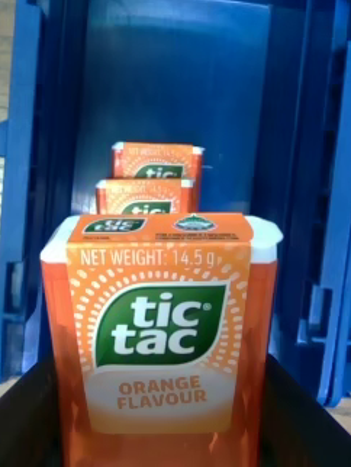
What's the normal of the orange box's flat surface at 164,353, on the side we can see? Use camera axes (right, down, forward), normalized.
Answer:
(0.04, 0.31, -0.95)
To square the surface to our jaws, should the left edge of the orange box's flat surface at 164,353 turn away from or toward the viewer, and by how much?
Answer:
Turn it away from the viewer by 3 degrees
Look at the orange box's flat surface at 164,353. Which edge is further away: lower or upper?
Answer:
Lower
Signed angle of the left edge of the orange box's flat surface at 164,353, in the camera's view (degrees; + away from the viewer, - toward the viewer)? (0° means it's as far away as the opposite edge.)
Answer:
-1
